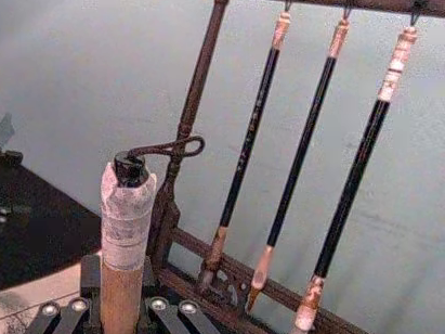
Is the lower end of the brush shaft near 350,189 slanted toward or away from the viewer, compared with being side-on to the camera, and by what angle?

12 deg away from the viewer.

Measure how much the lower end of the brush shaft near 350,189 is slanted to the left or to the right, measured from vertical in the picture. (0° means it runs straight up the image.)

20 deg to the left.

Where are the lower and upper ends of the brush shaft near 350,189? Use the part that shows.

318,276 and 382,101

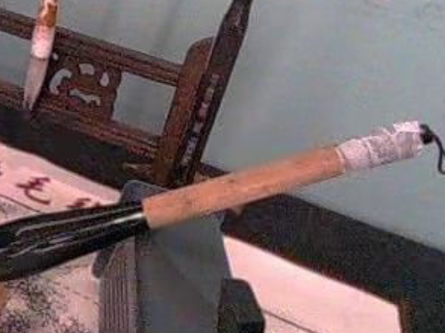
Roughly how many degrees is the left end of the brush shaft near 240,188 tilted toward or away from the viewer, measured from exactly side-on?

2 deg toward the viewer.

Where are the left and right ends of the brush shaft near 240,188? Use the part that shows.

145,215 and 341,159

